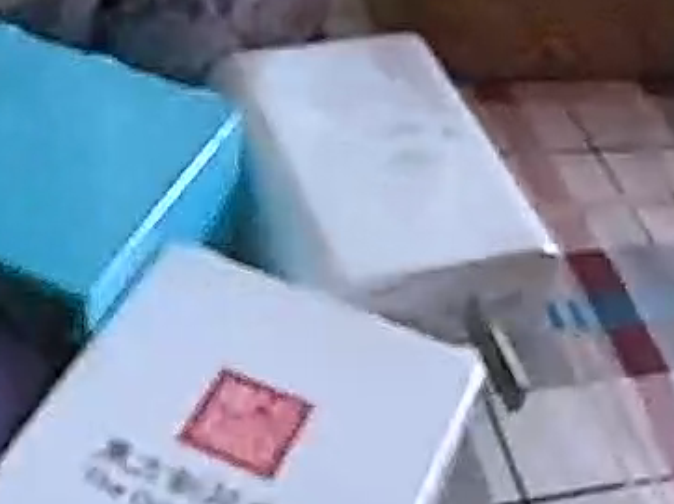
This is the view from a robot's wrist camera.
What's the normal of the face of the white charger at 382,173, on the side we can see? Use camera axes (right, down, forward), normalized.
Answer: x=0.17, y=-0.67, z=-0.72
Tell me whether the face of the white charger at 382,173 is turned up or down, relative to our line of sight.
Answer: up
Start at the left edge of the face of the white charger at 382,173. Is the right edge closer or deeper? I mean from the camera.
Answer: deeper
